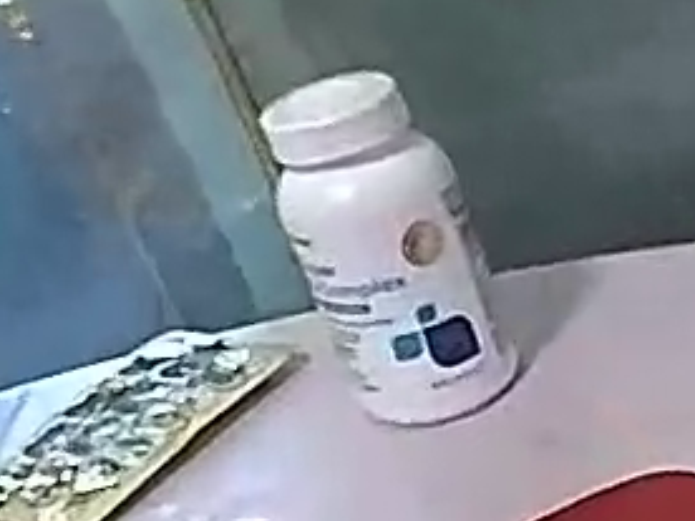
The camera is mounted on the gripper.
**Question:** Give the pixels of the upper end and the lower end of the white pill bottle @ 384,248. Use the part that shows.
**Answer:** 319,79 and 445,420

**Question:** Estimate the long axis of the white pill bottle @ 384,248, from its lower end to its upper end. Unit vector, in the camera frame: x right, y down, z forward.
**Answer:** (-0.31, -0.90, -0.30)

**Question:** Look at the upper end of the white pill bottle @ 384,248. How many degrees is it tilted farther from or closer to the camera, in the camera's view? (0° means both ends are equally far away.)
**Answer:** closer by 18°

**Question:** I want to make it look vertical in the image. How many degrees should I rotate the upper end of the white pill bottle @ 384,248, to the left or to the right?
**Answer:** turn it right by 20°

